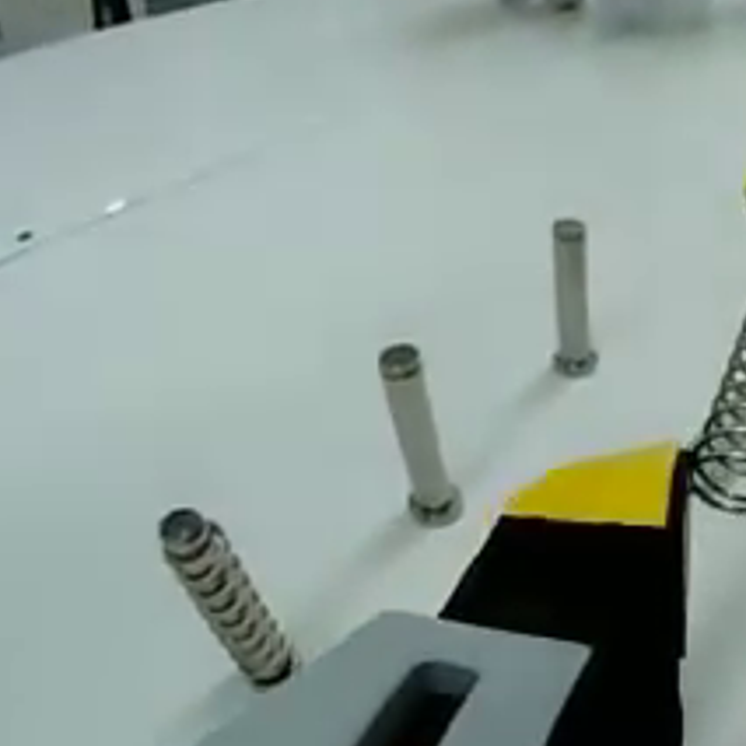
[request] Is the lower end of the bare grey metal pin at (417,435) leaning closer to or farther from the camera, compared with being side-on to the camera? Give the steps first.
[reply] Ends: lower (442,524); upper (397,344)
Axis, upper to lower (right, down, forward): [0.16, 0.77, 0.61]
Result: farther from the camera
